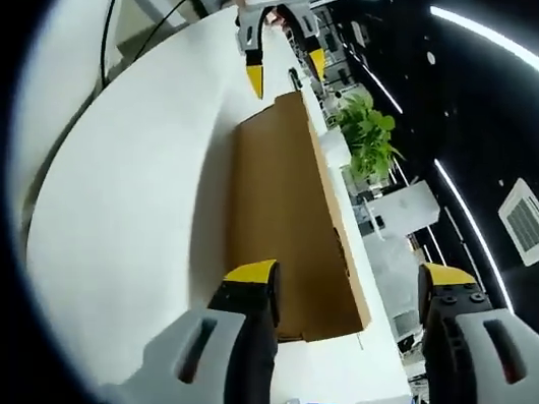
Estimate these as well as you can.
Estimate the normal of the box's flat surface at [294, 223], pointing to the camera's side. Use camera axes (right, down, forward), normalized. [-0.59, -0.42, -0.69]
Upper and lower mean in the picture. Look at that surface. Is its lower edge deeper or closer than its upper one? closer
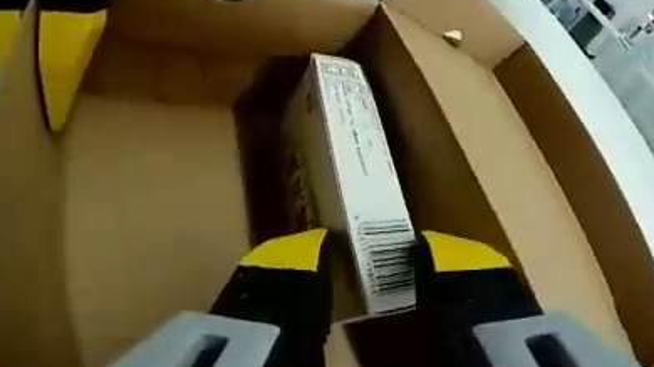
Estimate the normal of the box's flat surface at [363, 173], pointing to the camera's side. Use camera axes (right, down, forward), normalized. [0.33, -0.42, -0.84]
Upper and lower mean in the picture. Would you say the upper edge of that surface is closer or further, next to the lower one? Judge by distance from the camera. further
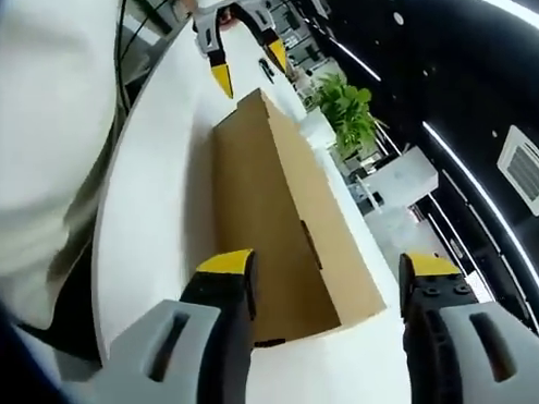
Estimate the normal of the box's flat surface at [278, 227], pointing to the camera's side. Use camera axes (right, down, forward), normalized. [-0.65, -0.33, -0.68]
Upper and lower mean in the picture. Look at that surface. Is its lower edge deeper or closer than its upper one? closer
